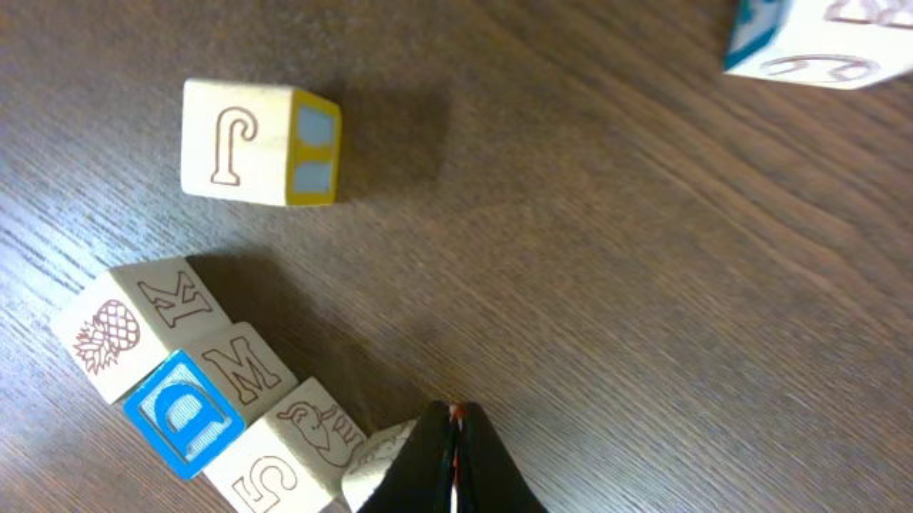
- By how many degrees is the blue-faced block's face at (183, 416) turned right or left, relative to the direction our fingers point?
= 8° left.
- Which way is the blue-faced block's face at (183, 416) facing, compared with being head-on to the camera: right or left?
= Left.
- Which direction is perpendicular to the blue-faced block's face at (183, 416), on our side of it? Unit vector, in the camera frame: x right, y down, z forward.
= x=-0.13, y=0.09, z=-0.99
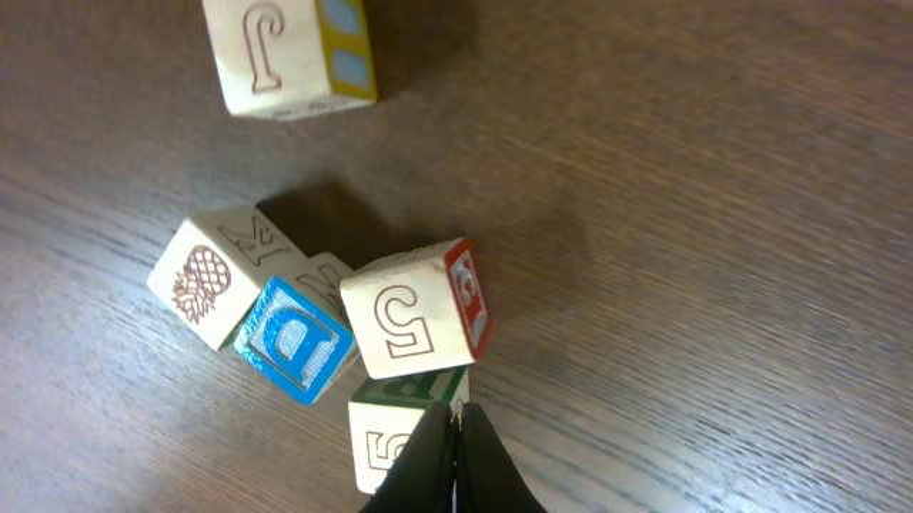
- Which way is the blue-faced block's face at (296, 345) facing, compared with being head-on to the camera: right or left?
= Left.
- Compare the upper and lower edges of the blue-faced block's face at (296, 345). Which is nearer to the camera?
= Upper.
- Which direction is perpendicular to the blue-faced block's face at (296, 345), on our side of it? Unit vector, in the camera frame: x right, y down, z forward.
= x=-0.19, y=0.22, z=-0.96
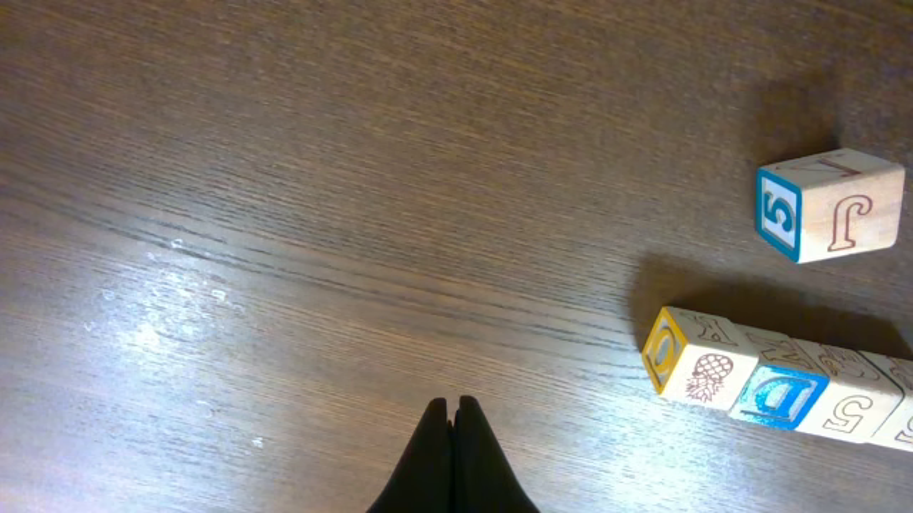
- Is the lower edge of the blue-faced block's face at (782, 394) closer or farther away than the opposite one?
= Farther away.
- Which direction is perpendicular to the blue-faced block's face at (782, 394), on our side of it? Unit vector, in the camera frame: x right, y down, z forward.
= x=-0.08, y=0.42, z=-0.90
